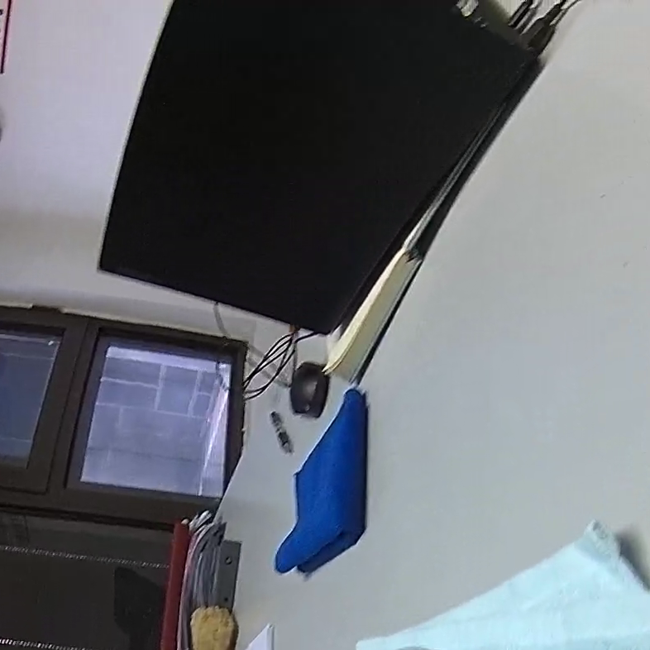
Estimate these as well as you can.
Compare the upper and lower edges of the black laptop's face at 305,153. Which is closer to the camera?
the upper edge
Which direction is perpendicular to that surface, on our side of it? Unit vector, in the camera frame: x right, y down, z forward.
(-0.03, 0.71, -0.71)
